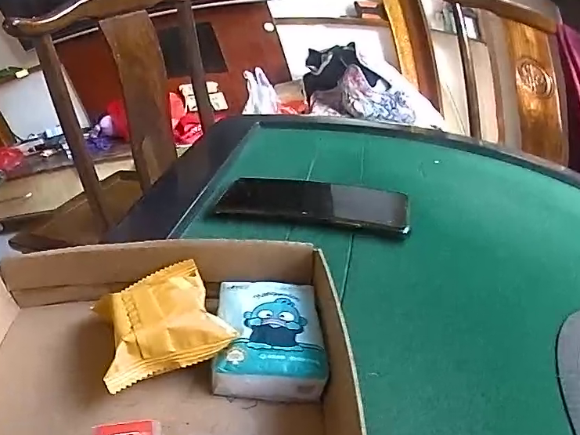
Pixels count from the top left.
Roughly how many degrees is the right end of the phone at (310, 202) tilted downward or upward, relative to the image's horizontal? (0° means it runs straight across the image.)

7 degrees down.

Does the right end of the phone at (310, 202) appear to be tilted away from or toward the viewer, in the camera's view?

Toward.

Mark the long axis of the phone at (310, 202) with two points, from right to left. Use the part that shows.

(409, 219) and (209, 196)

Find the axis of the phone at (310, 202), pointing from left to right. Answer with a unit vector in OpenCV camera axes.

(0.96, 0.04, -0.27)

